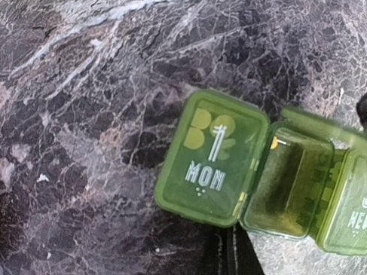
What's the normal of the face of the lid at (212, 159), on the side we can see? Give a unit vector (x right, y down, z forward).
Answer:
x=0.03, y=-0.05, z=-1.00
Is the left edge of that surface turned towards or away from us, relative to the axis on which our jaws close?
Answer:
towards
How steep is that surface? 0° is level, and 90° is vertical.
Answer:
1°
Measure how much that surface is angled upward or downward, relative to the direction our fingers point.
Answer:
36° up
